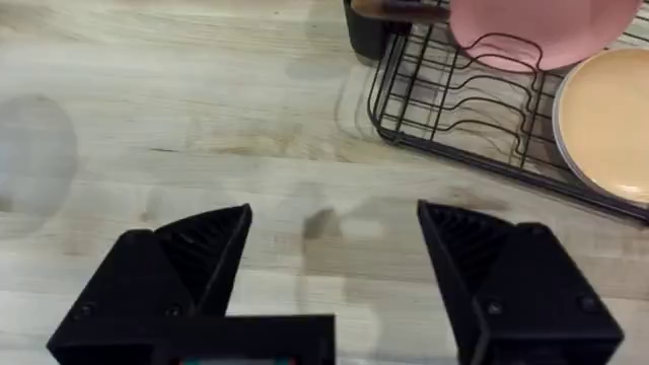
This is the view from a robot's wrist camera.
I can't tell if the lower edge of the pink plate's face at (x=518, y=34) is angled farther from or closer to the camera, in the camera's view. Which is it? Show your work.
Normal (right, down, forward): [-0.31, 0.65, -0.69]
Result: farther

